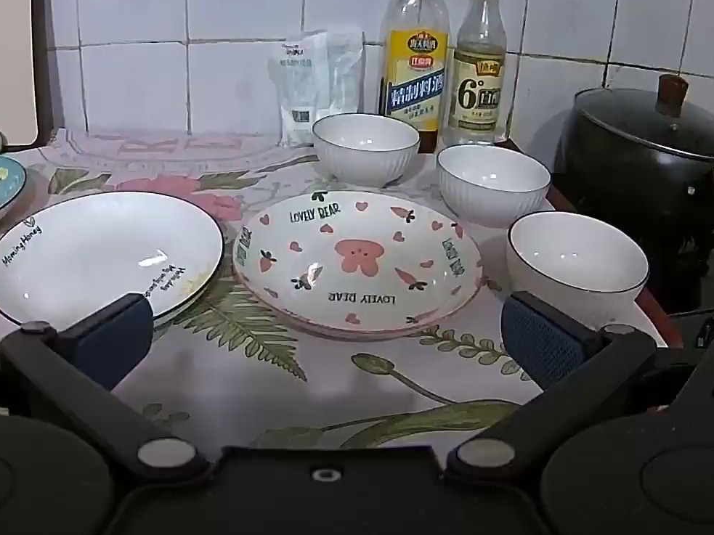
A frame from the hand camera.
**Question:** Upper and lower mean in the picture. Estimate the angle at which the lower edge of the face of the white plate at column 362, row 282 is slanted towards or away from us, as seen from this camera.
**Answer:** Towards us by 53°

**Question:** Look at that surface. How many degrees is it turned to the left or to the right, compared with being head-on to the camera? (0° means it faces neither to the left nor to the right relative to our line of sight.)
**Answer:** To the right by 7°

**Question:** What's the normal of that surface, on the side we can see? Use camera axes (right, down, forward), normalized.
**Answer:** [0.06, -0.82, -0.57]

